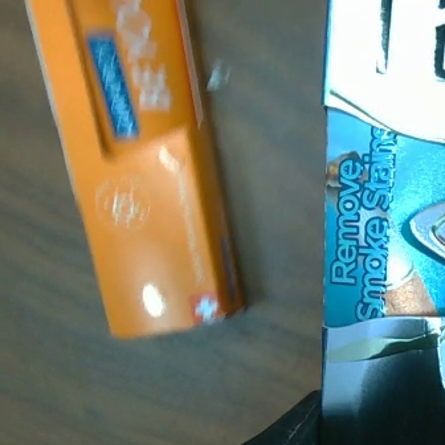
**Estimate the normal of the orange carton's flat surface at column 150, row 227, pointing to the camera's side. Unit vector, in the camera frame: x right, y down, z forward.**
x=-0.21, y=-0.03, z=-0.98

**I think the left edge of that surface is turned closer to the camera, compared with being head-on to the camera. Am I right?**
nope

